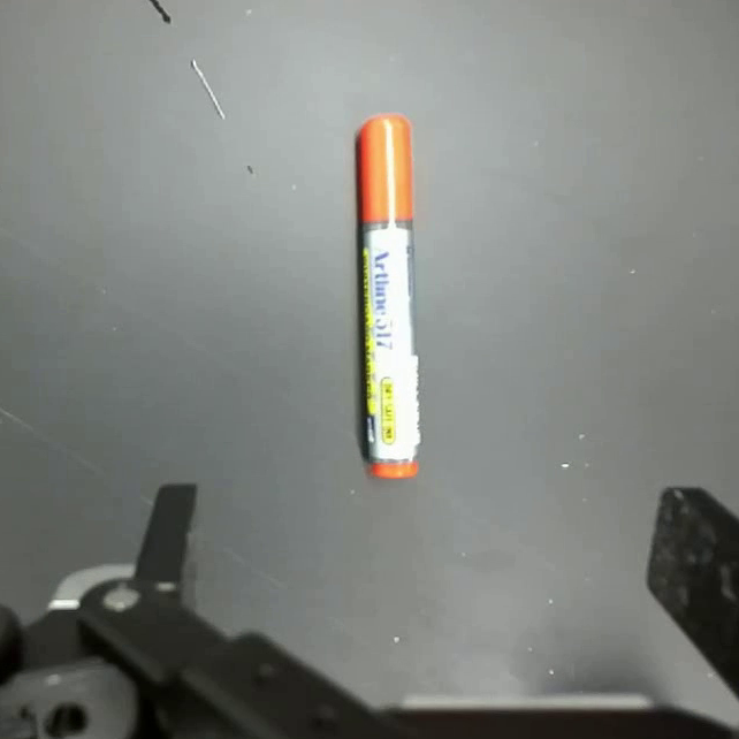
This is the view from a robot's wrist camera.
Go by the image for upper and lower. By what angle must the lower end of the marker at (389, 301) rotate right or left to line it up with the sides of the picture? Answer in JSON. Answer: {"turn": "left", "degrees": 2}
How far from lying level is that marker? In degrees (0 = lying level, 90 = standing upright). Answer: 0 deg
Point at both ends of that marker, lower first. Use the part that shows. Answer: (395, 478) and (382, 115)
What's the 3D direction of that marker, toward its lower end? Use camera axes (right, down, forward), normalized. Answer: x=0.04, y=0.99, z=0.09
